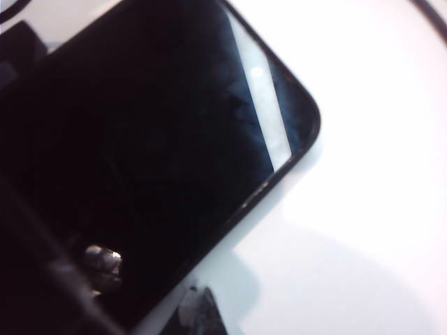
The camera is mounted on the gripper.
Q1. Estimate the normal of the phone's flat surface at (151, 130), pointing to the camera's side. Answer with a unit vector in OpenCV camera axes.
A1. (-0.05, -0.25, -0.97)

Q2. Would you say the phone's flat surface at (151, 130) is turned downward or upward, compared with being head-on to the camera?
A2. Upward

